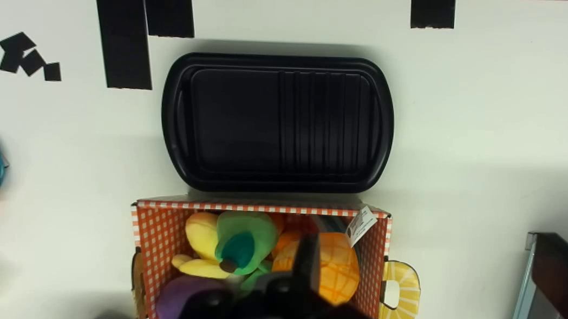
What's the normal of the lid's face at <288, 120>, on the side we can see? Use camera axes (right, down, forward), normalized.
(-0.12, 0.23, -0.97)
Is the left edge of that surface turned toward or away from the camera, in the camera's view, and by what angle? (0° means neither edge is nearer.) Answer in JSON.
{"direction": "away", "degrees": 6}
